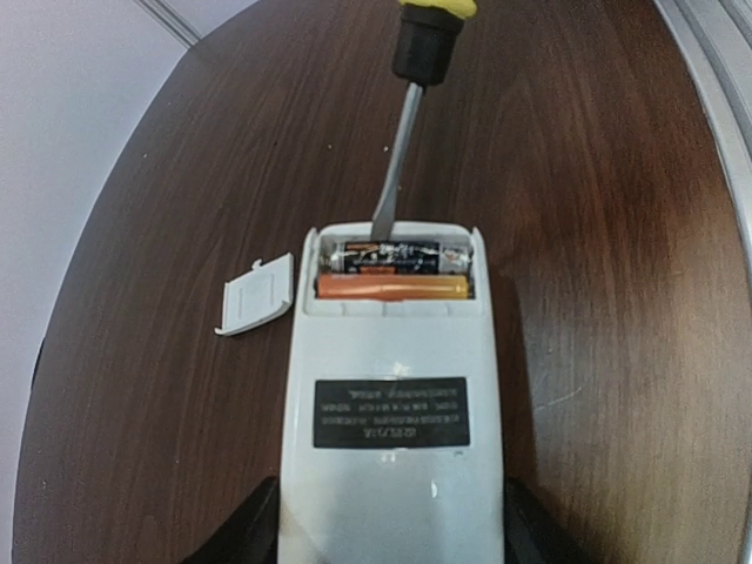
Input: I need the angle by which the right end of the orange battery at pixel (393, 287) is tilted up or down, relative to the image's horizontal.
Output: 1 degree down
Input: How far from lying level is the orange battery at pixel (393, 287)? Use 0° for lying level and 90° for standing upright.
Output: 29 degrees
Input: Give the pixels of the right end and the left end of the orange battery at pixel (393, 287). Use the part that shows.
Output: (468, 288) and (317, 286)
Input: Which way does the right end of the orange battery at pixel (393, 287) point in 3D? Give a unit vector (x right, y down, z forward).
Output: (1.00, 0.01, -0.01)
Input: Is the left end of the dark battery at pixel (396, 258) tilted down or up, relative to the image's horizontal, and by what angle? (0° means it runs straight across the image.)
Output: 1 degree up
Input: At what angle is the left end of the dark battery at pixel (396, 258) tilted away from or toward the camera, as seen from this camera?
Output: 1 degree away from the camera
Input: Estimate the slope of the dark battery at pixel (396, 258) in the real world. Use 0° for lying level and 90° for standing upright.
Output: 27 degrees
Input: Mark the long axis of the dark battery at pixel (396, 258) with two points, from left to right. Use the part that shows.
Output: (322, 258) and (470, 260)
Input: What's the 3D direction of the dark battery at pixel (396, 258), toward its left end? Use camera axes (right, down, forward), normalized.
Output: (-1.00, -0.01, 0.06)
